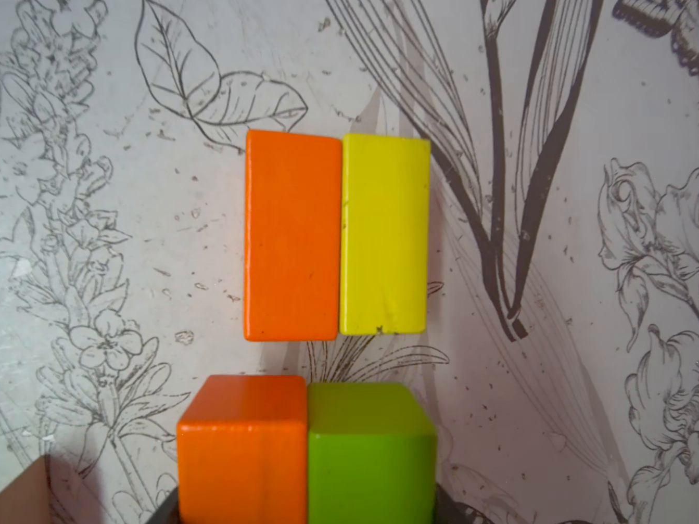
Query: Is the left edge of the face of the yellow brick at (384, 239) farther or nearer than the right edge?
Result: nearer
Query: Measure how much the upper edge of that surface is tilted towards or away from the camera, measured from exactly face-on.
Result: 7° away
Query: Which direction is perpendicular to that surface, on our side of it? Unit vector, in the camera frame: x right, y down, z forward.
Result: (0.28, -0.06, -0.96)
